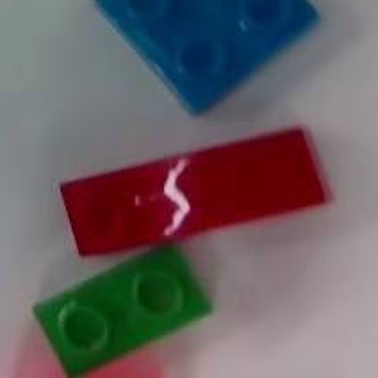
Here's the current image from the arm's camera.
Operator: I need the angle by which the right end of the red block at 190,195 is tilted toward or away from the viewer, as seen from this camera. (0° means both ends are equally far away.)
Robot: 0 deg
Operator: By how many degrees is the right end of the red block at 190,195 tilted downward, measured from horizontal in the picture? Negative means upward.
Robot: -13
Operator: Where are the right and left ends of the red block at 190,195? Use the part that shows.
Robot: 317,165 and 70,224
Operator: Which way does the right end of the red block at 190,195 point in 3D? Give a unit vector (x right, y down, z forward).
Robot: (0.96, -0.27, 0.01)
